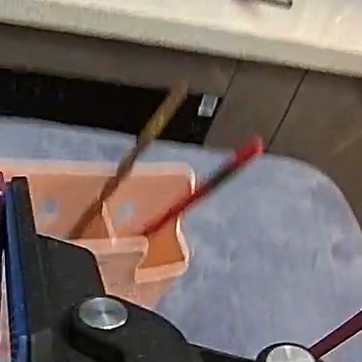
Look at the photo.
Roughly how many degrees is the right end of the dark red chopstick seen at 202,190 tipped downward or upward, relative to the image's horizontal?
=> 38 degrees up
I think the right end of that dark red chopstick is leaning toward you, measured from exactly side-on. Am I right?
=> Yes
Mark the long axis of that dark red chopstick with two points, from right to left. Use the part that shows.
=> 262,140 and 139,238
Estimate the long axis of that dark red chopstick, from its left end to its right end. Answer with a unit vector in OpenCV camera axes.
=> [0.70, -0.56, -0.44]
